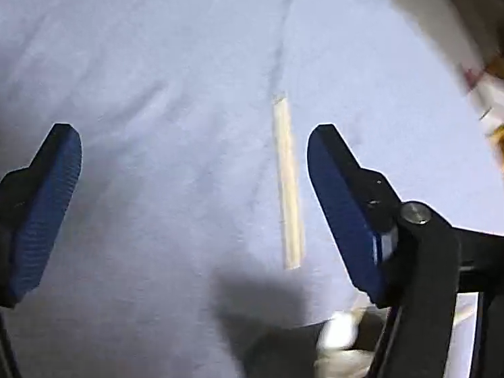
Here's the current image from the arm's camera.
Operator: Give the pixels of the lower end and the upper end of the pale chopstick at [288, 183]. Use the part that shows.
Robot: [296, 269] and [278, 96]
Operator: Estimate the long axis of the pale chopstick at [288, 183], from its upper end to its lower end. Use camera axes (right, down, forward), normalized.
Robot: [0.06, 0.92, -0.39]
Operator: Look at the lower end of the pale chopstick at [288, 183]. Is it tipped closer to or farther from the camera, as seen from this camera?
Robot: closer
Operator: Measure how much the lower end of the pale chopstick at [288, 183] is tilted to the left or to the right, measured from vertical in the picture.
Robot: 6° right
